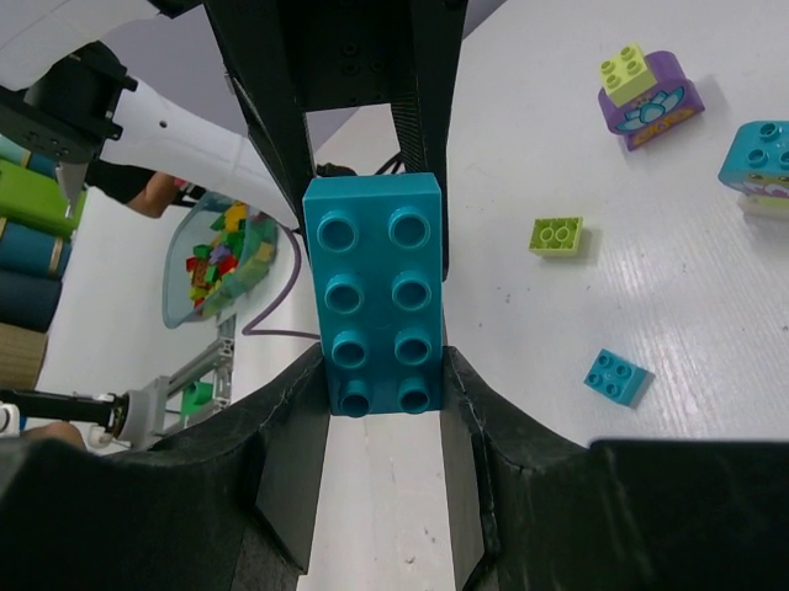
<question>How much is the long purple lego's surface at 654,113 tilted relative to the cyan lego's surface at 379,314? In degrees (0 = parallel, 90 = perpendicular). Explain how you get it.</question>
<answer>Normal (right, down, forward): x=0.05, y=0.90, z=-0.44
Other normal: x=0.00, y=0.44, z=-0.90
Result: 37°</answer>
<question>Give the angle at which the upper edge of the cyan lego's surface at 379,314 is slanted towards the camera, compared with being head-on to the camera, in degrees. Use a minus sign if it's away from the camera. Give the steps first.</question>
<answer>Normal (right, down, forward): x=0.00, y=0.44, z=-0.90
Result: 29</answer>
